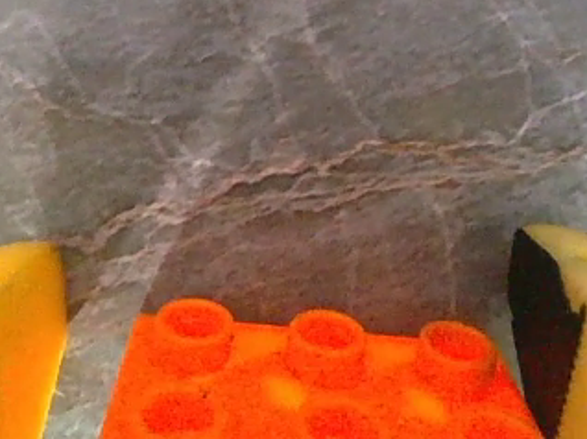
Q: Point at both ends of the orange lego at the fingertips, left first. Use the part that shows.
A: 112,355 and 535,388
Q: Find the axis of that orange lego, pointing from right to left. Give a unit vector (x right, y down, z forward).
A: (-1.00, -0.07, -0.02)
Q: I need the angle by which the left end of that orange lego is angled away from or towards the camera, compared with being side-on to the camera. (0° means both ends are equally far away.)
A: towards the camera by 4 degrees
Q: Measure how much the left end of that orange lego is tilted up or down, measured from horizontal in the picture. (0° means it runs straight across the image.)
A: up by 4 degrees
